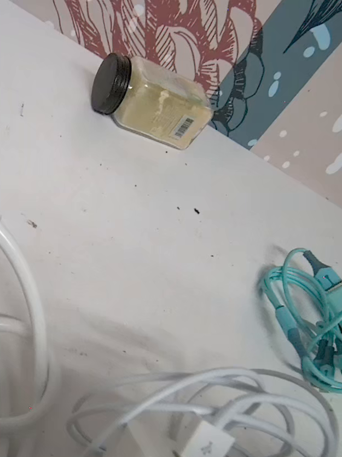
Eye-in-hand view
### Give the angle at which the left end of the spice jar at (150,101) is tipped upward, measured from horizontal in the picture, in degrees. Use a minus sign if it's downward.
27

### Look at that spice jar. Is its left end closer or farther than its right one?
closer

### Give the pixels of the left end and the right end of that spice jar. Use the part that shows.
(96,73) and (204,129)

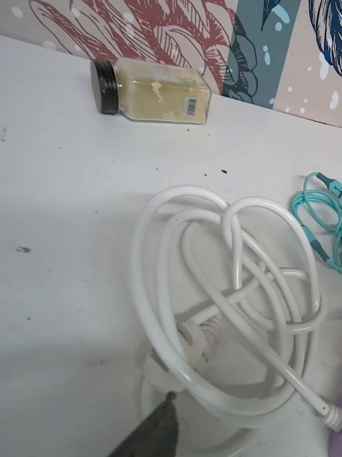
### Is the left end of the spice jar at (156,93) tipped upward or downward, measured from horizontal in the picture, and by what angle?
6 deg upward

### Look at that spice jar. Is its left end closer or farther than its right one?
closer

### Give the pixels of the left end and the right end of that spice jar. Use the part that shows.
(92,86) and (211,99)

